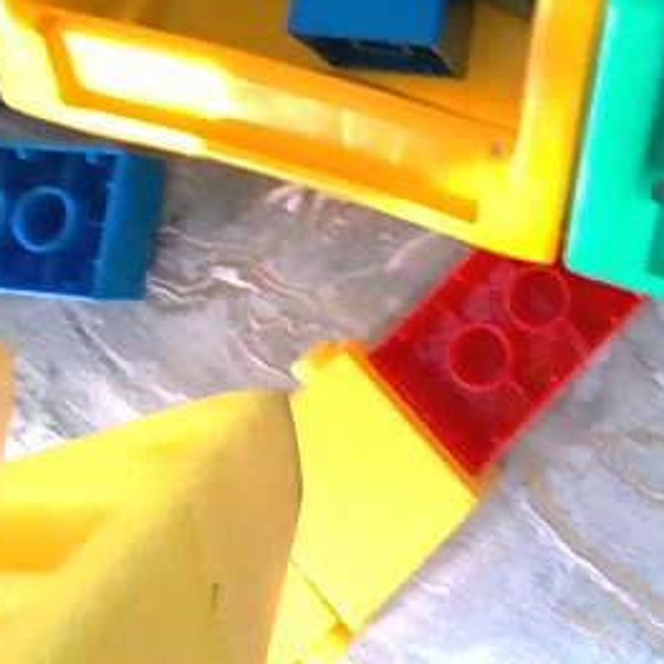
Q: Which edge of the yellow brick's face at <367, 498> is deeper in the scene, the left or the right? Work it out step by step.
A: Normal (right, down, forward): (-0.30, 0.01, -0.96)
Result: Left
